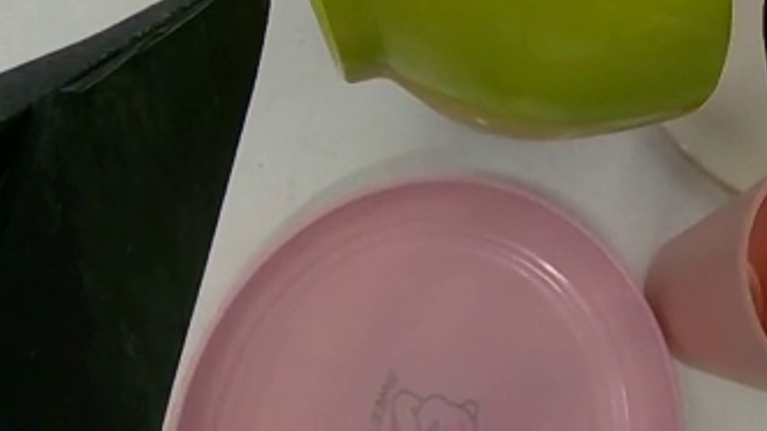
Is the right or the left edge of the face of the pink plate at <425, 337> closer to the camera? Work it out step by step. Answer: Normal (right, down, forward): [0.12, -0.06, -0.99]
Result: Left
